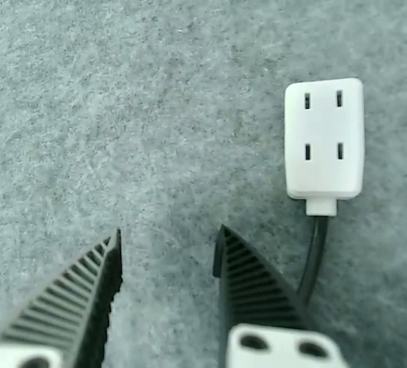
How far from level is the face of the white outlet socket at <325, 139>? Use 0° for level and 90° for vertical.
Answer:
12 degrees.
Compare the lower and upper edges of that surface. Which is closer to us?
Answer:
Lower.
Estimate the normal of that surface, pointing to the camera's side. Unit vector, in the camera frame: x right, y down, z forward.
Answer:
(-0.21, -0.11, -0.97)
